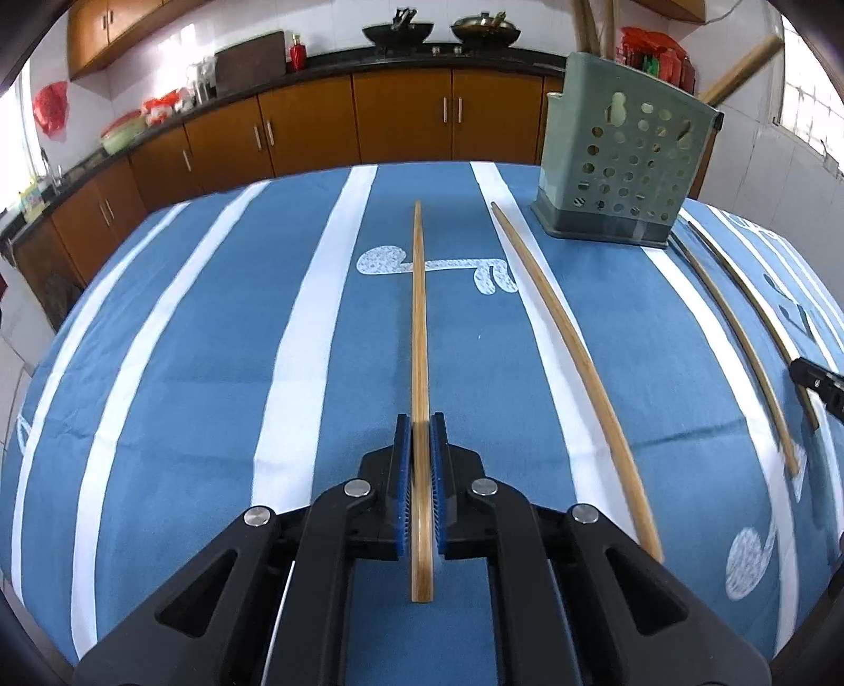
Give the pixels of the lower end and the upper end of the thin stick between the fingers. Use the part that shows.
(424, 602) and (417, 200)

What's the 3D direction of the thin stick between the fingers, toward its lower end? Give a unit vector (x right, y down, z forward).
x=0.02, y=0.75, z=-0.66

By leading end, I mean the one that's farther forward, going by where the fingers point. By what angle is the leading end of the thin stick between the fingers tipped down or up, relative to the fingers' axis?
33° up

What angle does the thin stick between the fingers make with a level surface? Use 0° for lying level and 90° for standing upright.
1°

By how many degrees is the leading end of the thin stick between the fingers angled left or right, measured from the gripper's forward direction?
1° left

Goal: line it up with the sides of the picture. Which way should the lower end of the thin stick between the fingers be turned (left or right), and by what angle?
Turn it 1° left

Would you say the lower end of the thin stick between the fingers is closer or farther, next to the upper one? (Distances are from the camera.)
Closer

